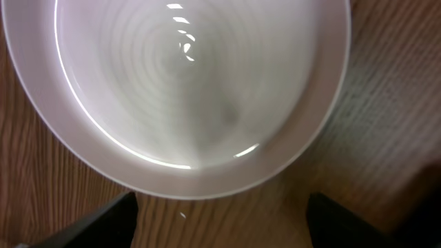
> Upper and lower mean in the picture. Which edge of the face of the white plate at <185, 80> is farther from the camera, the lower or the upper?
lower
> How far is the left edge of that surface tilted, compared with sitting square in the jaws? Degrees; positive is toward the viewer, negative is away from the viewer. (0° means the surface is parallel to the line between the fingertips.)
-2
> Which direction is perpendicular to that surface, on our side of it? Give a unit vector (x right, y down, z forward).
[-0.04, 0.37, -0.93]
